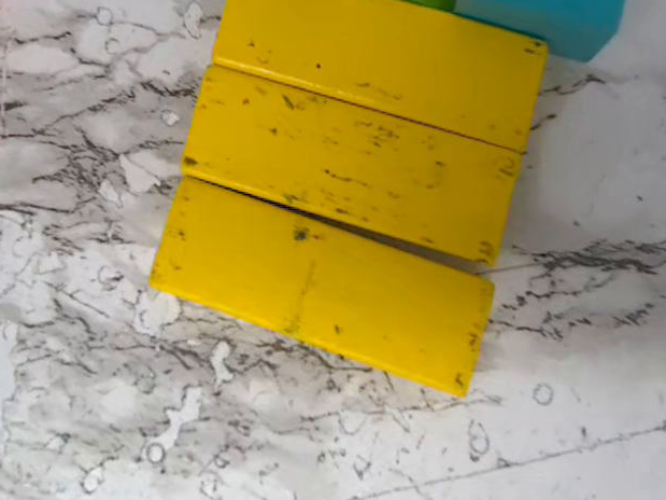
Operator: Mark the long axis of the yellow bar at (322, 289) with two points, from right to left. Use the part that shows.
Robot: (479, 348) and (162, 229)
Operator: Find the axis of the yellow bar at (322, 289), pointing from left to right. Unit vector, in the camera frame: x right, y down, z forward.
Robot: x=0.94, y=0.33, z=-0.10
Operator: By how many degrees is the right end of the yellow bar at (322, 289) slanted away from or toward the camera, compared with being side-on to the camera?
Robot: 6 degrees toward.
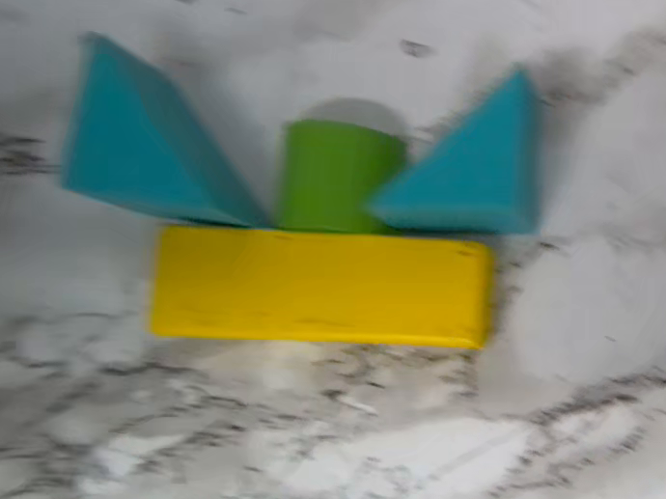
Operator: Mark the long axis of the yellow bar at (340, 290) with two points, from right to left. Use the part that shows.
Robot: (491, 298) and (152, 280)
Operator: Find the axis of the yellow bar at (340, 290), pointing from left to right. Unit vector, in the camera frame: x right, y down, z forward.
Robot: x=0.89, y=0.03, z=-0.45
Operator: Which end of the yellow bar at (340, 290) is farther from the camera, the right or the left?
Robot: Left.
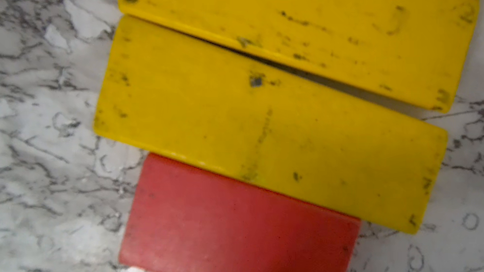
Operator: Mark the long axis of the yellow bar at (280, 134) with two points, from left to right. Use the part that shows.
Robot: (102, 69) and (433, 188)
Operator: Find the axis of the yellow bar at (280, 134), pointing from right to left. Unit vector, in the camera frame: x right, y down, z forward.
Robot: x=-0.94, y=-0.32, z=0.14
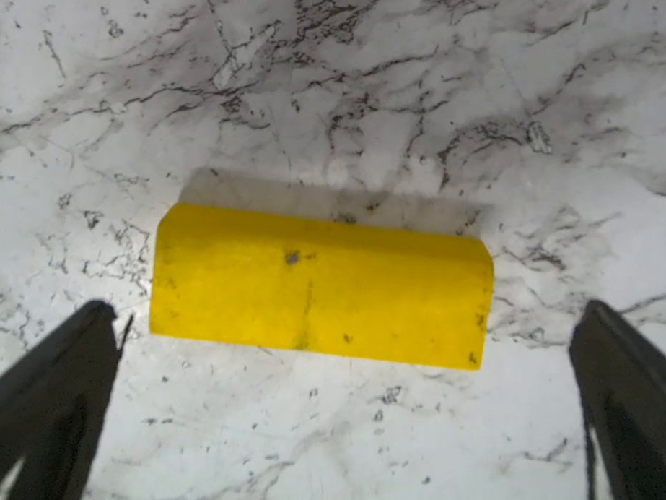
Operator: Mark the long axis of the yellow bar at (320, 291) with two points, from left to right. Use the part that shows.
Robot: (148, 267) and (492, 316)
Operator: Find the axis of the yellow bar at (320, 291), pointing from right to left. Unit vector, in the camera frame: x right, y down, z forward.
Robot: x=-0.99, y=-0.13, z=-0.03
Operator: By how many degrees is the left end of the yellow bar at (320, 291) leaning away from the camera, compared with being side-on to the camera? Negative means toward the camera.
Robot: -1
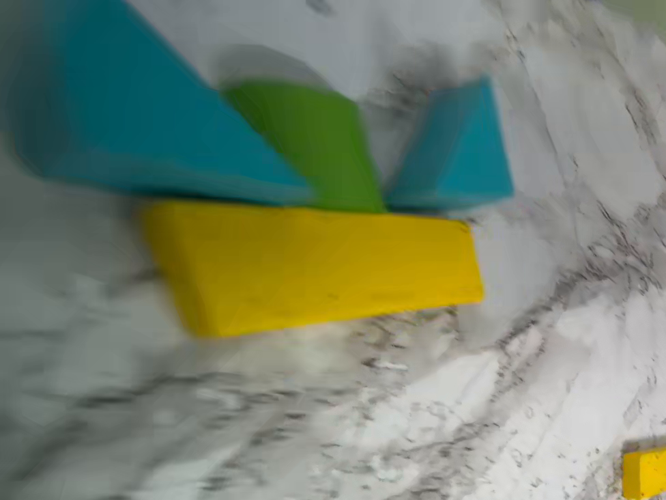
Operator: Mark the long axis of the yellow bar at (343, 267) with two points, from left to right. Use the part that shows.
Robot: (158, 277) and (479, 259)
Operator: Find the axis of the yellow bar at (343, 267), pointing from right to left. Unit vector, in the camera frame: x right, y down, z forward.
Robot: x=-0.84, y=0.11, z=-0.52
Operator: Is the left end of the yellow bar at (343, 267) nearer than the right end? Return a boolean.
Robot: True
